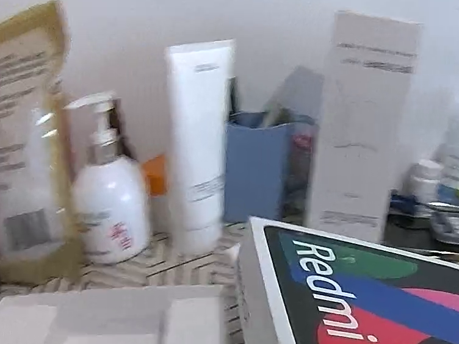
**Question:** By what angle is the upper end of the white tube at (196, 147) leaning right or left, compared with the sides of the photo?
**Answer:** right by 2°

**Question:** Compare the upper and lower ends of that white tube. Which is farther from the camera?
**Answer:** the lower end

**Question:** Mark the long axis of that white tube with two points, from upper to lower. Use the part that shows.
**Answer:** (204, 41) and (197, 255)

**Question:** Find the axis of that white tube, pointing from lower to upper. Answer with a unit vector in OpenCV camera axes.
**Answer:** x=0.01, y=-0.96, z=-0.28

